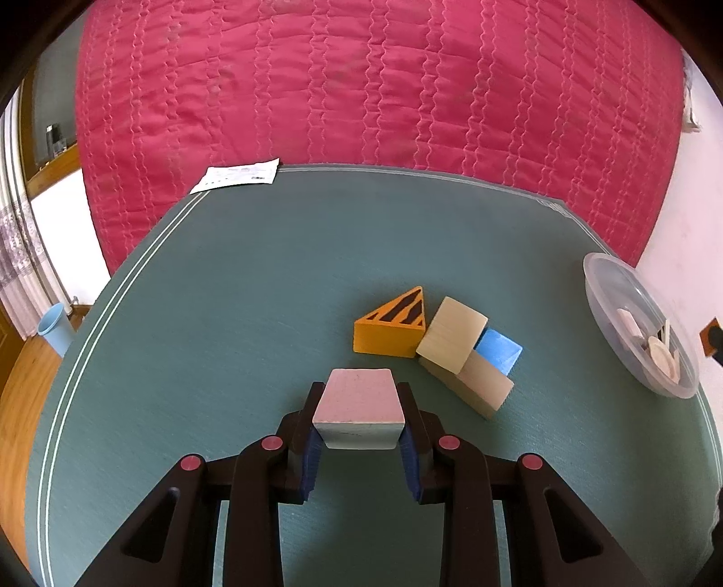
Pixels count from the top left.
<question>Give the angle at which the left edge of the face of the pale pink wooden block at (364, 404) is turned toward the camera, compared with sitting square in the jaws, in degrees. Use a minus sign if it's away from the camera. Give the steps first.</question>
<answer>Normal (right, down, forward): (0.03, -0.98, -0.18)
Line between the fingertips: (1.00, 0.01, 0.01)
Result: 1</answer>
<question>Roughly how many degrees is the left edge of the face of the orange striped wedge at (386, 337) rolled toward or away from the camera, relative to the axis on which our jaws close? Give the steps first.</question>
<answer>Normal (right, down, forward): (-0.10, 0.64, -0.76)
Line between the fingertips: (1.00, 0.01, 0.01)
Result: away by 5 degrees</answer>
